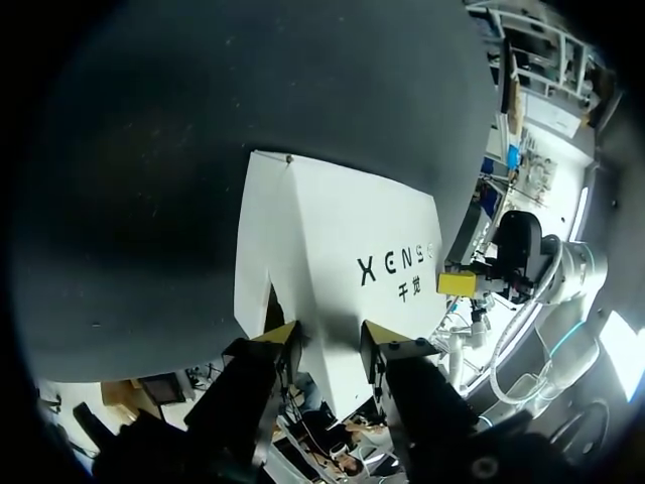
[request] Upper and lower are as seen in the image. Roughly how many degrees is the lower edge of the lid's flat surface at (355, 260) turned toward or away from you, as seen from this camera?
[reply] Toward by 3 degrees
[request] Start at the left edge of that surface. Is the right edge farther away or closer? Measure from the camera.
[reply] Farther away
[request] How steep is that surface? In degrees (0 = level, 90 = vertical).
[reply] 31 degrees
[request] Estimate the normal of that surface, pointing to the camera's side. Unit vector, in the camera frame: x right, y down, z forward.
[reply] (0.66, -0.10, -0.75)
